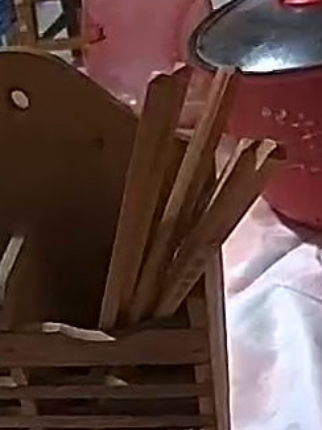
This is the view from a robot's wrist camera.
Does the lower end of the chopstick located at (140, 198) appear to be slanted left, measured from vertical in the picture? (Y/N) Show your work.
Ends: lower (110, 332); upper (174, 66)
Result: Y
